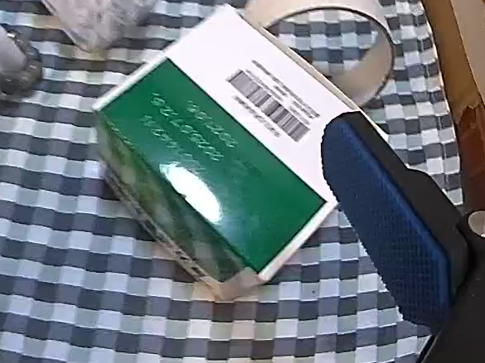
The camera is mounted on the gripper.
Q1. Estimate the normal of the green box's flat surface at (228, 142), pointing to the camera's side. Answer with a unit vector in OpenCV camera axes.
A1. x=0.20, y=-0.31, z=-0.93

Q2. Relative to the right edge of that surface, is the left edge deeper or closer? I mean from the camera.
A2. Closer.

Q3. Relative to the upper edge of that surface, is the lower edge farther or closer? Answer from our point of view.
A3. Closer.

